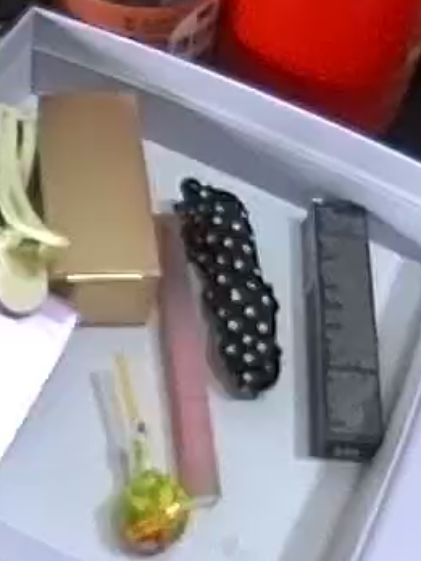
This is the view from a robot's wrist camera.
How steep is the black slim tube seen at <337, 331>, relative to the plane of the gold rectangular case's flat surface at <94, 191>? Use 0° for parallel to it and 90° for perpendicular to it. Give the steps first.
Ends: lower <341, 464>; upper <328, 198>
Axis, upper to lower (right, down, forward): (-0.02, 0.82, -0.57)
Other normal: (0.17, -0.56, -0.81)
Result: 0 degrees

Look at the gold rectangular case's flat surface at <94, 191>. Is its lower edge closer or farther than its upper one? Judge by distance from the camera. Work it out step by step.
Normal (right, down, forward): (0.17, -0.56, -0.81)
Result: closer

